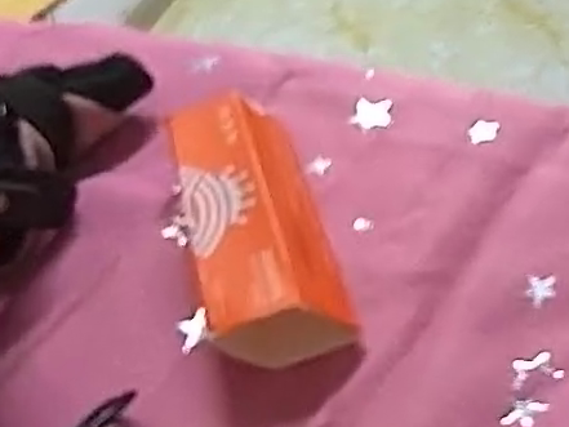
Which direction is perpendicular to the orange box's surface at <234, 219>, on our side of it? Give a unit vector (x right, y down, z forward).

x=-0.25, y=-0.68, z=-0.69

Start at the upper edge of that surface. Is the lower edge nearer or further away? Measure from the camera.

nearer

